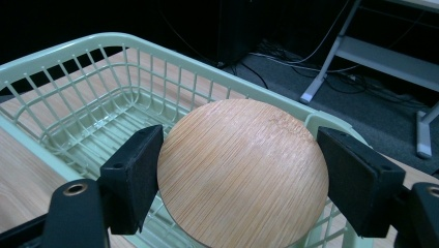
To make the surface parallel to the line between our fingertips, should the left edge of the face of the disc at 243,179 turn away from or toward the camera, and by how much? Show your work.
Normal (right, down, forward): [0.04, -0.50, -0.87]
Line between the fingertips: [1.00, 0.01, 0.01]
Result: Turn it away from the camera by 2°
